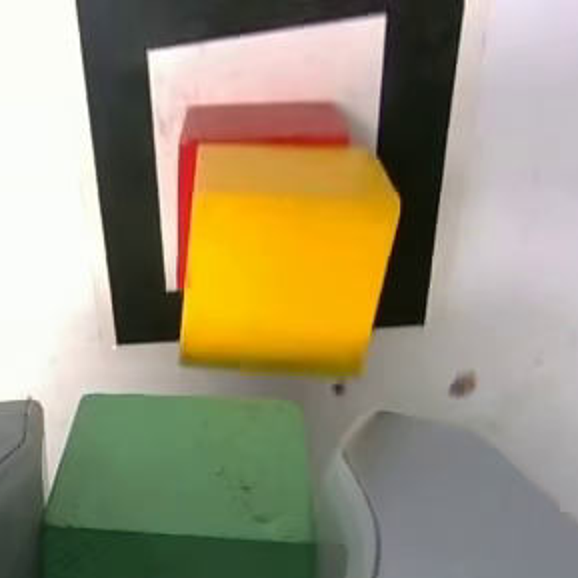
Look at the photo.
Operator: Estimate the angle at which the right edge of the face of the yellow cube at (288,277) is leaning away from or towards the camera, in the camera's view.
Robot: away by 4 deg
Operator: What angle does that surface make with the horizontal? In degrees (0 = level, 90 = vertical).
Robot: 5 deg
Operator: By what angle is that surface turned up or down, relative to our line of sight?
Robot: down by 17 deg
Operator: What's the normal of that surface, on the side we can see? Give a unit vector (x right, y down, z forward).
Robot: x=0.07, y=0.31, z=-0.95
